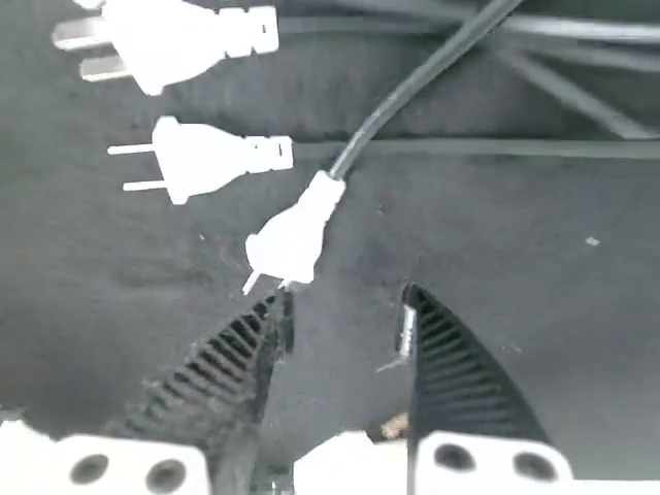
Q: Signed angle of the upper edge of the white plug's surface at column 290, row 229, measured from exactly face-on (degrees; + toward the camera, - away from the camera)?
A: 33
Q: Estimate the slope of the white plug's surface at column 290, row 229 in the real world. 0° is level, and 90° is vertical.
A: 10°
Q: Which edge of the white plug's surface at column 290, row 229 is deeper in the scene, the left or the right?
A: Left
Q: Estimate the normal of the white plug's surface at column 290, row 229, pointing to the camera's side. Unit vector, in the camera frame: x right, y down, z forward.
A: (-0.14, 0.57, -0.81)
